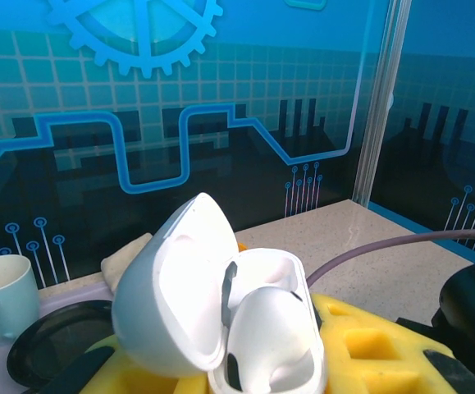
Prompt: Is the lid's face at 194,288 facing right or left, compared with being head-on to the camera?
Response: right

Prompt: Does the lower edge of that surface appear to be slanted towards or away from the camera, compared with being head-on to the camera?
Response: towards the camera

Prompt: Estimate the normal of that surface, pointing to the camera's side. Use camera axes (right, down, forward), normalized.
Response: (0.87, -0.43, -0.23)

